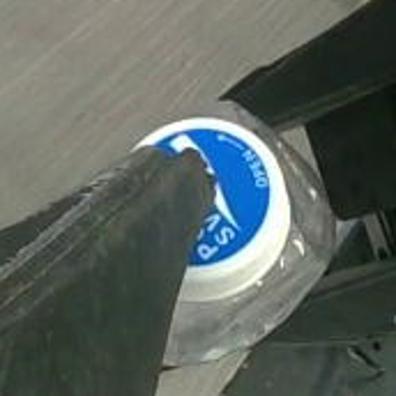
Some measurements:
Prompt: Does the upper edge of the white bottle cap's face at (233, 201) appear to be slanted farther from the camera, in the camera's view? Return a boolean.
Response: true

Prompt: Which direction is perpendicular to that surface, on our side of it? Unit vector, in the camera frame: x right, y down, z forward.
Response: [-0.02, -0.23, -0.97]

